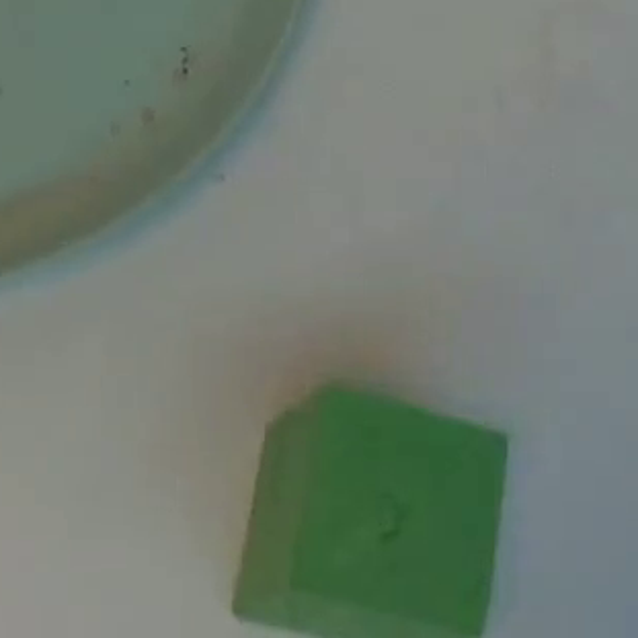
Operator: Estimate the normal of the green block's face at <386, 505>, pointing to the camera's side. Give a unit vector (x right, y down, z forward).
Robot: [0.35, -0.27, -0.90]
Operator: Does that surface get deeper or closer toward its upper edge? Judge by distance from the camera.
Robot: Deeper.
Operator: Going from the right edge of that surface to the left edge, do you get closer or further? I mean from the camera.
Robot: Closer.
